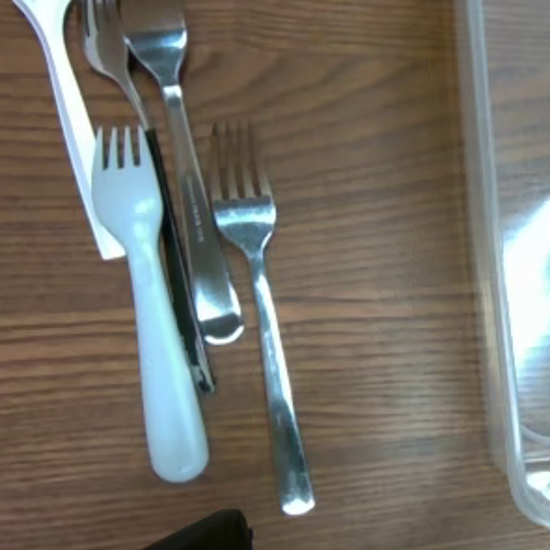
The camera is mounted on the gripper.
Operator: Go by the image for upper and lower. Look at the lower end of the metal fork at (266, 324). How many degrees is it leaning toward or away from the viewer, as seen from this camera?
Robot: 7 deg toward
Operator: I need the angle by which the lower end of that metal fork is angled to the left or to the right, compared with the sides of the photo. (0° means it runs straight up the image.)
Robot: 10 deg right
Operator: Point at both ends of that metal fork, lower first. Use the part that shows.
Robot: (300, 513) and (232, 126)
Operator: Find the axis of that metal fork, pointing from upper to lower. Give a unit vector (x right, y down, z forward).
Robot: (0.14, 0.97, -0.19)
